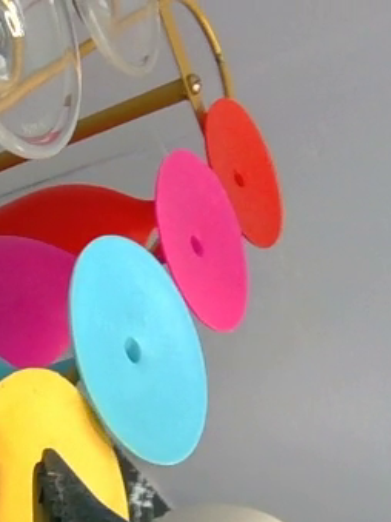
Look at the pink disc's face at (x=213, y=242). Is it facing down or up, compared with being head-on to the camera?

Up

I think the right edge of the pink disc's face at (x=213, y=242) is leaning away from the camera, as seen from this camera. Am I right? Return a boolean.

True

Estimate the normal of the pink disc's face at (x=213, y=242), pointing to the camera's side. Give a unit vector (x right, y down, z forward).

(0.84, -0.30, -0.45)

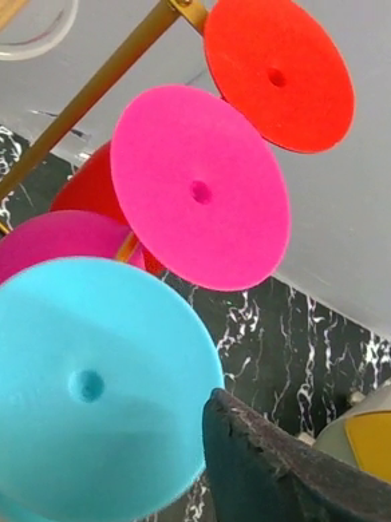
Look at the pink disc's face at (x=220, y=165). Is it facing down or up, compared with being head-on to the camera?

Up

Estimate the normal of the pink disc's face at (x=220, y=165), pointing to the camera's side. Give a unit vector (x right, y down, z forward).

(0.55, -0.31, -0.78)

